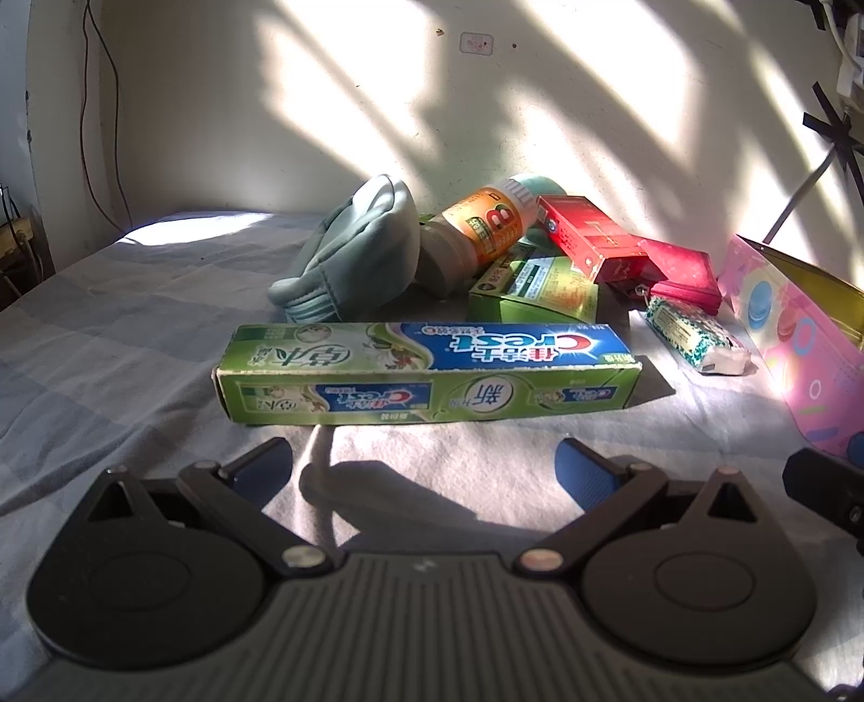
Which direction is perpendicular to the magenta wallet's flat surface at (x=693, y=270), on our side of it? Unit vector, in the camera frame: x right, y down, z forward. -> x=-0.10, y=-0.58, z=-0.81
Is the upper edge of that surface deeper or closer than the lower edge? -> Deeper
